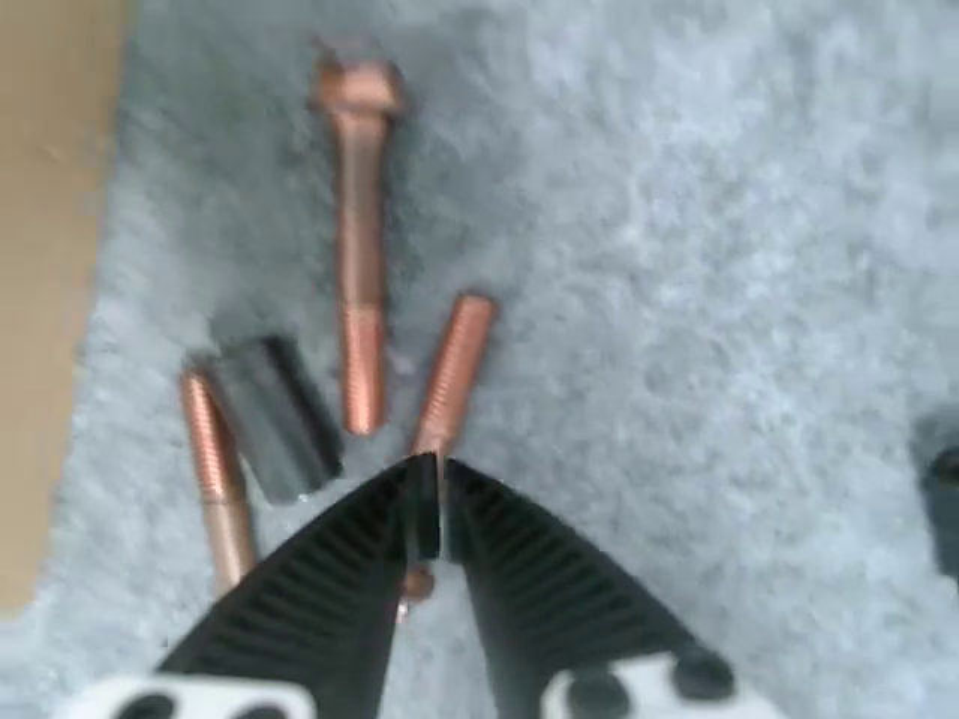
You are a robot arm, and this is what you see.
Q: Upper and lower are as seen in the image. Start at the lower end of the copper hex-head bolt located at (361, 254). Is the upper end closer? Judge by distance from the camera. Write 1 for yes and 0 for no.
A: 1
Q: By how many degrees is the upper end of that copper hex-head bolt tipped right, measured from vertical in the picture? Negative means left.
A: -1
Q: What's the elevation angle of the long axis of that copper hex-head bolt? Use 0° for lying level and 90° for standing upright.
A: 2 degrees
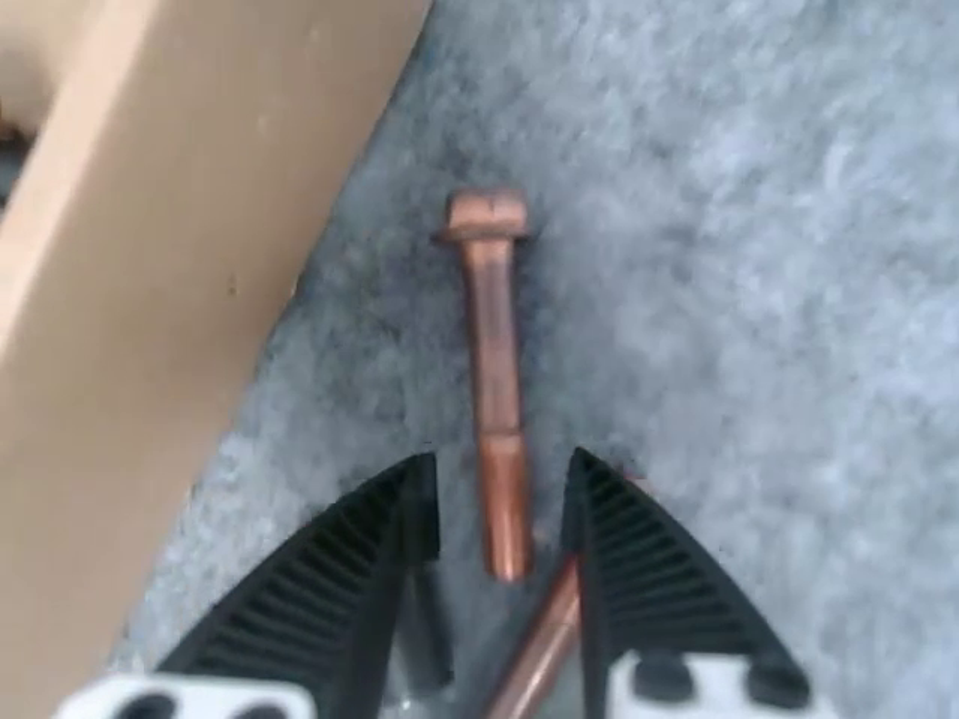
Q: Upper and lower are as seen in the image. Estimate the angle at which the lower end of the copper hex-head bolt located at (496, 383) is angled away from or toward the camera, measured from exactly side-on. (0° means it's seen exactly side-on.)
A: 6 degrees away
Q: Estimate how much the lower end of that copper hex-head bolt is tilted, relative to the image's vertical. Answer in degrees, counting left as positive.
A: -4
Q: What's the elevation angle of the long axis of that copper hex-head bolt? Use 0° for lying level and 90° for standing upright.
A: 4 degrees
